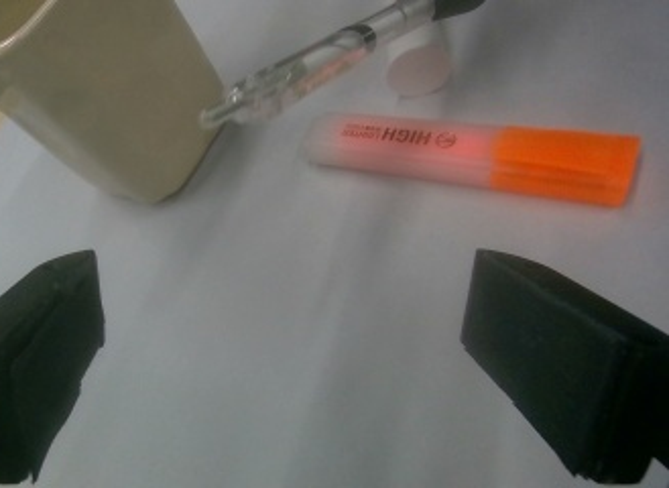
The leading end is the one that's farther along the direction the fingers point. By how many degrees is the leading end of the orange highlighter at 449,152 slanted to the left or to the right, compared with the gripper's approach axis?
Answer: Left by 51°.
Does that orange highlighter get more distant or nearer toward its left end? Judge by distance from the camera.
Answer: More distant.
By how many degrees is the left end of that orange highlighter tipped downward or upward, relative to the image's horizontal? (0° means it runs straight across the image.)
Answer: Up by 6°.
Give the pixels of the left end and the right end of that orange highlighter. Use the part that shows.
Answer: 306,136 and 634,172
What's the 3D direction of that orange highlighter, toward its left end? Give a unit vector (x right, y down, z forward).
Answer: x=-0.89, y=-0.24, z=0.40
